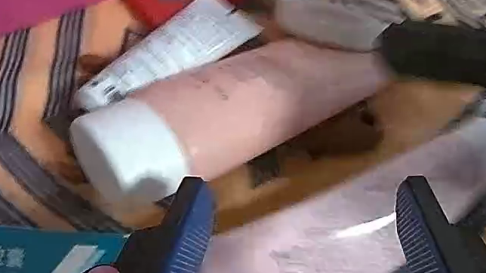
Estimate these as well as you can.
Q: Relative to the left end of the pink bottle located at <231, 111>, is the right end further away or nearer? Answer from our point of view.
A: Further away.
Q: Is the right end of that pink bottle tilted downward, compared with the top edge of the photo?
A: No.
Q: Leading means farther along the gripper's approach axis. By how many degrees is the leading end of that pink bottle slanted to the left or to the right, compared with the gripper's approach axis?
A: 43° to the right.
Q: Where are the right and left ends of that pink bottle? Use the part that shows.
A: <382, 51> and <82, 169>
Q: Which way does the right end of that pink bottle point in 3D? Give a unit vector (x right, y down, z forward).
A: [0.75, -0.34, 0.56]
